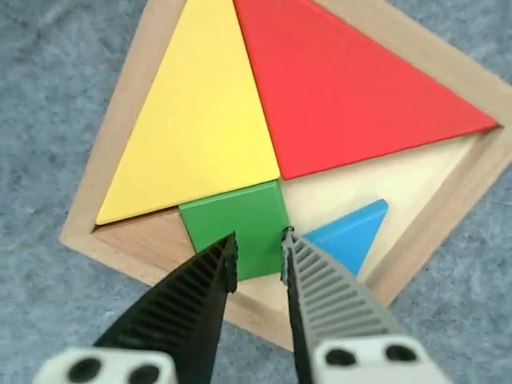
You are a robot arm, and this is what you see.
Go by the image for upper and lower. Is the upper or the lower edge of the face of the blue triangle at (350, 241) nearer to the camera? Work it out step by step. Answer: Normal (right, down, forward): (-0.02, 0.42, -0.91)
Result: Upper
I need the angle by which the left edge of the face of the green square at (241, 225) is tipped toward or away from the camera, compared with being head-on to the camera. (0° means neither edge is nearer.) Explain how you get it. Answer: Normal (right, down, forward): (-0.03, 0.35, -0.94)
Result: 4° away
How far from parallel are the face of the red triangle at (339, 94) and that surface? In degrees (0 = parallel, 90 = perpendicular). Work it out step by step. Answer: Normal (right, down, forward): (-0.04, 0.33, -0.94)
Other normal: (-0.03, 0.35, -0.94)
Result: 2°
